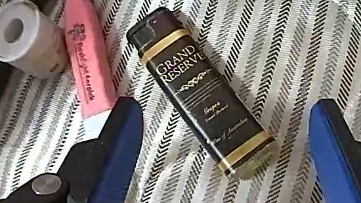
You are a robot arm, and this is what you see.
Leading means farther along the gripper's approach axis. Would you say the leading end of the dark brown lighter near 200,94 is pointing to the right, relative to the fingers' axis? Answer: Nope
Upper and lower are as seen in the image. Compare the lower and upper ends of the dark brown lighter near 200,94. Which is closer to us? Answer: The lower end
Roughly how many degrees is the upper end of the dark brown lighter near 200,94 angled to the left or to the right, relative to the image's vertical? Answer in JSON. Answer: {"direction": "left", "degrees": 36}
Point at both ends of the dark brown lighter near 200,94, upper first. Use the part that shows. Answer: 145,16 and 257,171
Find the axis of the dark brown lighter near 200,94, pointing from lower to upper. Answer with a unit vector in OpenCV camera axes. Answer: (-0.53, -0.77, 0.36)
